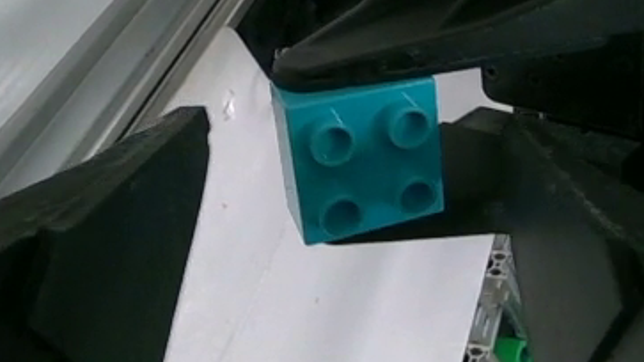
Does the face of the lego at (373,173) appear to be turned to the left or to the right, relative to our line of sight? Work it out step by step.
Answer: Normal (right, down, forward): [0.16, 0.40, -0.90]
Result: right
